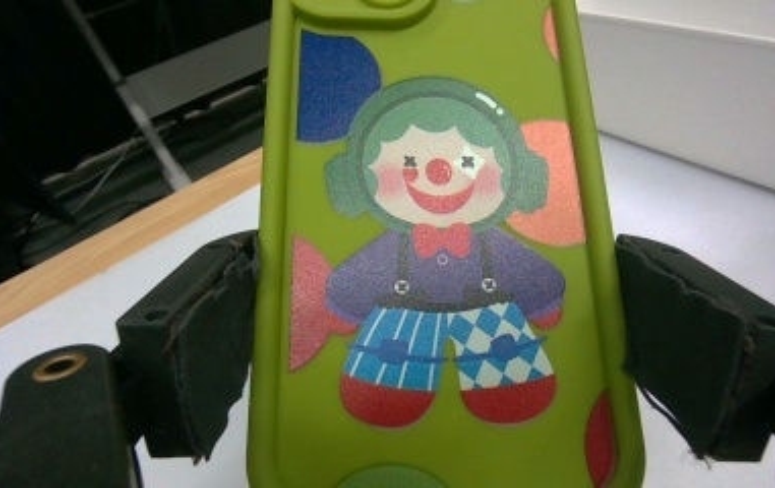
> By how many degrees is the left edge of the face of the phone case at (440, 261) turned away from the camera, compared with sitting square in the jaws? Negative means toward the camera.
-2
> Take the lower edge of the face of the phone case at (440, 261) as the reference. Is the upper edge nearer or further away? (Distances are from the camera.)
Further away.
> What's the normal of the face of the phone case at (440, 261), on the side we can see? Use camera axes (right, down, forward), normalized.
x=0.02, y=-0.24, z=-0.97
